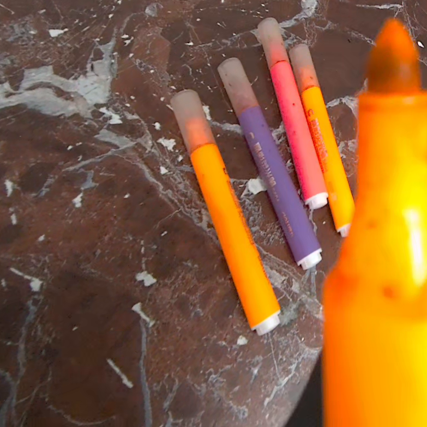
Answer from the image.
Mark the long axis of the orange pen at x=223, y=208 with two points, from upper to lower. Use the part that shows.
x=181, y=91 and x=268, y=332
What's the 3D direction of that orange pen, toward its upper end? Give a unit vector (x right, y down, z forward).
x=-0.37, y=-0.91, z=0.20
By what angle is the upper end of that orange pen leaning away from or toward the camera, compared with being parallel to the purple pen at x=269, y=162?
Toward the camera by 1 degree
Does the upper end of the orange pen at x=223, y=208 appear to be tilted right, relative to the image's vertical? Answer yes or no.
No
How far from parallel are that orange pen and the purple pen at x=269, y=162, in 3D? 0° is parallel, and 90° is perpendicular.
1 degree
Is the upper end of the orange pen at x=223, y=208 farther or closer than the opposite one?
Farther
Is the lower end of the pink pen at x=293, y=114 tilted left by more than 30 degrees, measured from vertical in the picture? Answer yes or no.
No
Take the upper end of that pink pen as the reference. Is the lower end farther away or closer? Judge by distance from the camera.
Closer
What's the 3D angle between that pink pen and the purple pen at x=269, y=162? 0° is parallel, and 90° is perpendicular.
11 degrees
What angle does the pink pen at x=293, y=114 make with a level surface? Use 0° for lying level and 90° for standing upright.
0 degrees
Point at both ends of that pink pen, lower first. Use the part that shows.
x=317, y=208 and x=268, y=17
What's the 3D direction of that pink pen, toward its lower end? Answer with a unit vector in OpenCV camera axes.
x=0.21, y=0.95, z=-0.24
